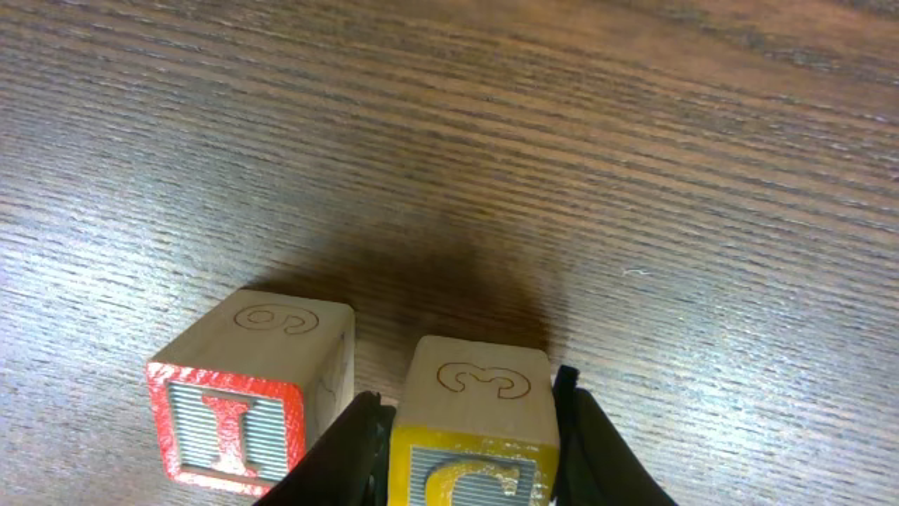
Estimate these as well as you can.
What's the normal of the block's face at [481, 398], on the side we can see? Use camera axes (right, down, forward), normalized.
[0.08, -0.92, -0.38]
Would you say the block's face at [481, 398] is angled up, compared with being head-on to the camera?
Yes
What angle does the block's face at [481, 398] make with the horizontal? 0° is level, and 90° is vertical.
89°
